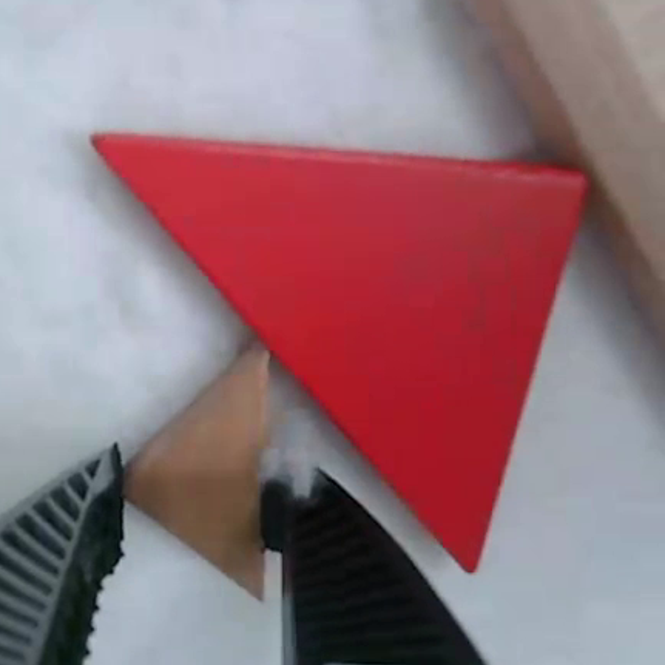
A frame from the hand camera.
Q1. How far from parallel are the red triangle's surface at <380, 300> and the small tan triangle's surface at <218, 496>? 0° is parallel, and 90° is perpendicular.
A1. 6°

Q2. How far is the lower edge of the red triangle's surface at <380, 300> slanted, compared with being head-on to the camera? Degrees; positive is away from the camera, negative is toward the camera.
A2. 18

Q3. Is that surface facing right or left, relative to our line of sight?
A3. Right

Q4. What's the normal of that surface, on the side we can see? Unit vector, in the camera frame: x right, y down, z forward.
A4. x=0.18, y=0.34, z=-0.93

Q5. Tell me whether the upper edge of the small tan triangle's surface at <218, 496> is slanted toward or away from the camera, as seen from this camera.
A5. Toward the camera

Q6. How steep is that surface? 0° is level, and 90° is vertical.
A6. 6°

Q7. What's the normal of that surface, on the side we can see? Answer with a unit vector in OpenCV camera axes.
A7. x=0.12, y=0.26, z=-0.96

